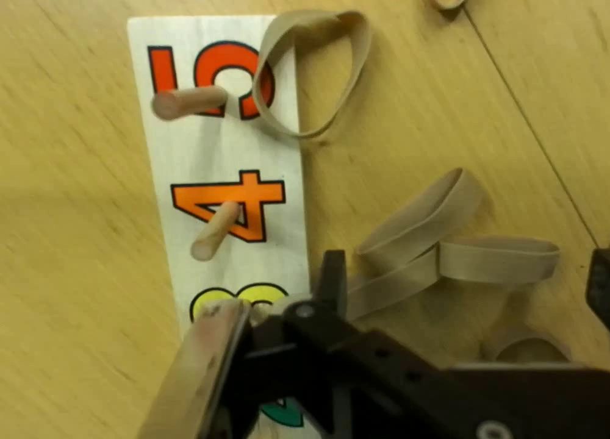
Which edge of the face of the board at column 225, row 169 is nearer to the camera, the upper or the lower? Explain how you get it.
Normal (right, down, forward): [-0.09, 0.30, -0.95]
Result: upper
